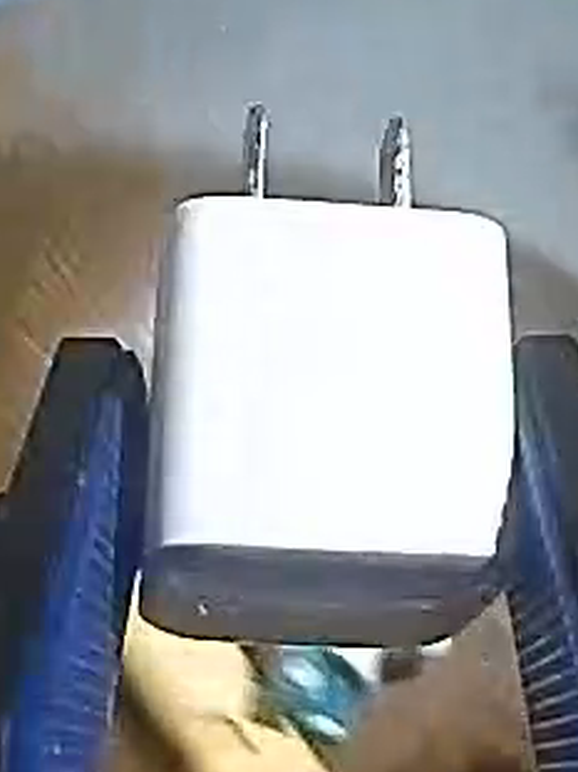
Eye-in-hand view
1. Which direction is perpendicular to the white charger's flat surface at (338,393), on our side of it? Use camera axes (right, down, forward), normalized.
x=0.11, y=-0.28, z=-0.95
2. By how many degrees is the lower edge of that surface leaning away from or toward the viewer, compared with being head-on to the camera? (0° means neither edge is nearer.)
16 degrees toward the viewer.
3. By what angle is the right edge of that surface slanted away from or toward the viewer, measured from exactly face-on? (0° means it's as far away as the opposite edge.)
9 degrees away from the viewer.
